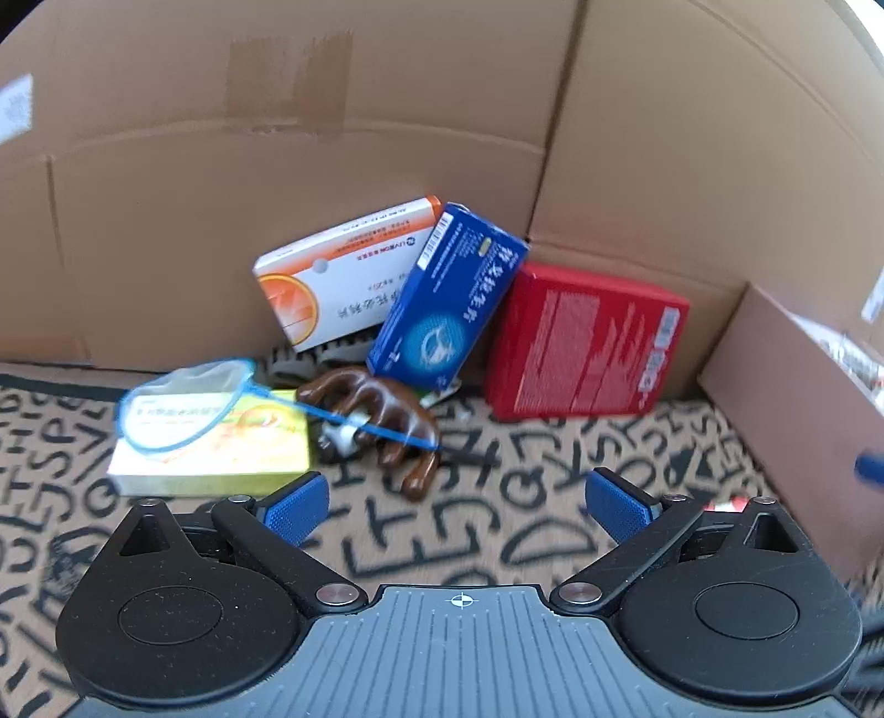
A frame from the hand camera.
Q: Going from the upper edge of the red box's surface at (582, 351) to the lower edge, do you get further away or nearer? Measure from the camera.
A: further away
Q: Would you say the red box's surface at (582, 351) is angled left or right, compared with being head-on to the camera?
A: right
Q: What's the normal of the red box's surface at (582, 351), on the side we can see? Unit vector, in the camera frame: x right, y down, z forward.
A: (0.20, 0.44, -0.87)
